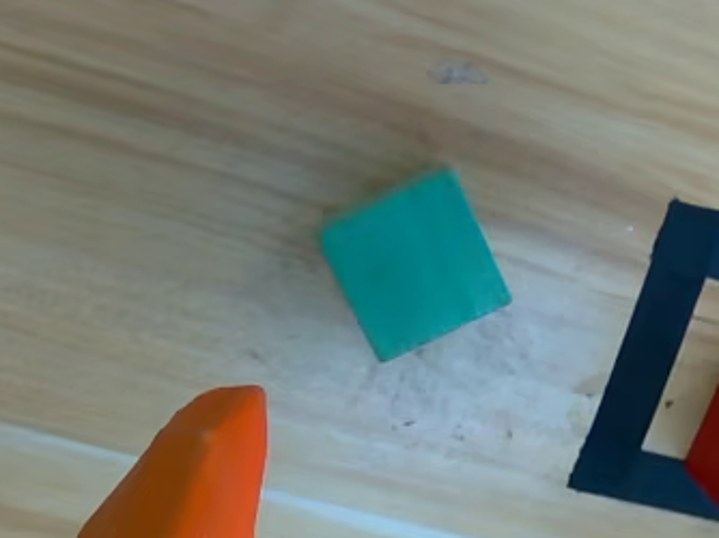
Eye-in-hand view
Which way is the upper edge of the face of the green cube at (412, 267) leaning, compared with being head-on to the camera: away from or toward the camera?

Toward the camera.

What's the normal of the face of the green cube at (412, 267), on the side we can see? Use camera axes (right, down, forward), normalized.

[-0.02, 0.15, -0.99]

